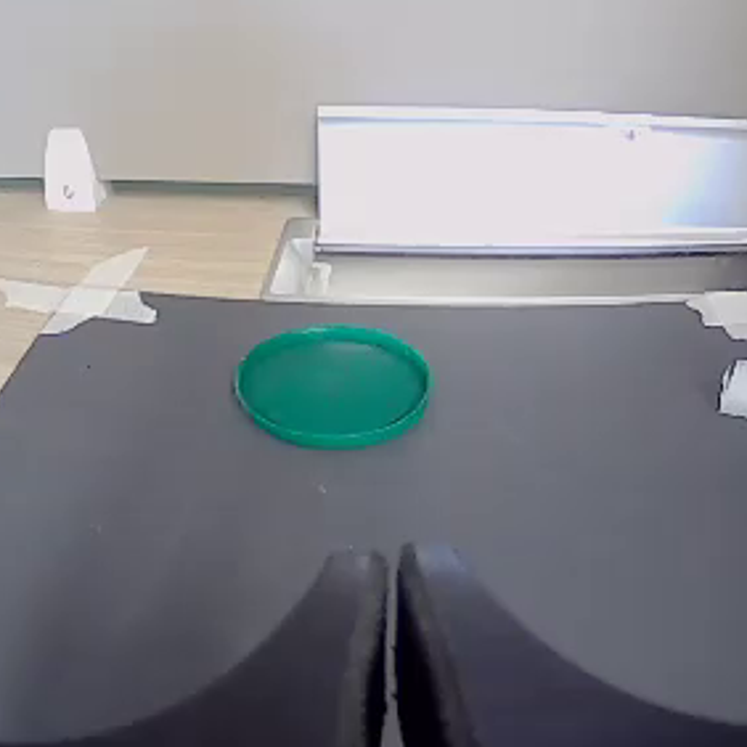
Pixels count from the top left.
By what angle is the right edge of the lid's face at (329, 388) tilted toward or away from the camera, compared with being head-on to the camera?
4 degrees toward
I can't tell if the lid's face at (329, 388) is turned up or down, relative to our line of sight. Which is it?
up
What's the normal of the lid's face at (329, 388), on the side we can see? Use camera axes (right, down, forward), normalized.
x=-0.01, y=-0.80, z=-0.60
